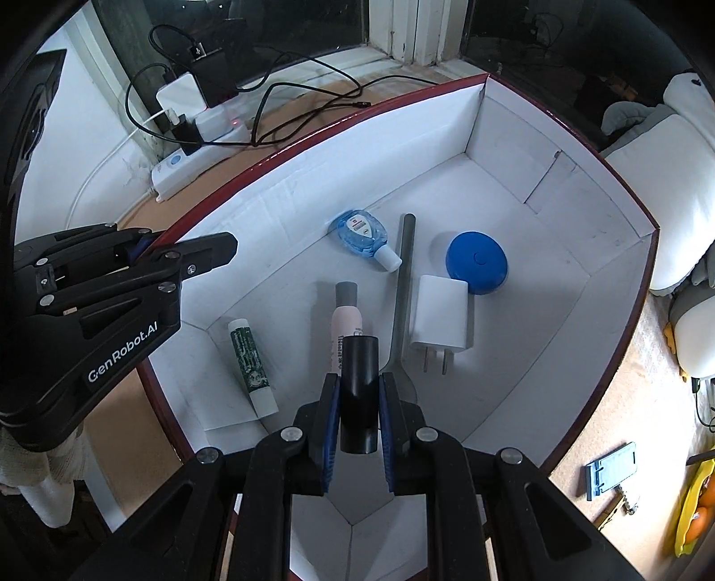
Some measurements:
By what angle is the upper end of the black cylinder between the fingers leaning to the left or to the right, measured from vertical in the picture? 1° to the right.
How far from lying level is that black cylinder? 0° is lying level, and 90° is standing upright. 3°.
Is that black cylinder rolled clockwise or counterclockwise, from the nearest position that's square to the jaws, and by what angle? 1° clockwise.
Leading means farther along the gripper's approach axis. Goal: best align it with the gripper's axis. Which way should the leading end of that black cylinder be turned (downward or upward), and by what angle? Turn it 61° downward.
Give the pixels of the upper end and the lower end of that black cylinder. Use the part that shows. 360,335 and 358,454
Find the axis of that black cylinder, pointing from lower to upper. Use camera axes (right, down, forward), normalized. [0.02, -0.95, 0.31]
